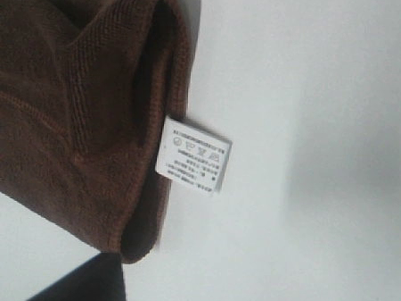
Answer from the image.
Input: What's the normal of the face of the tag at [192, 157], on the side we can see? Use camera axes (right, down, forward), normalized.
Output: (-0.47, 0.17, -0.87)
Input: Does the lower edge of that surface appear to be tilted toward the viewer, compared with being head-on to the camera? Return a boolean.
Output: False
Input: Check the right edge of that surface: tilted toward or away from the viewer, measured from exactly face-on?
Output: Toward.
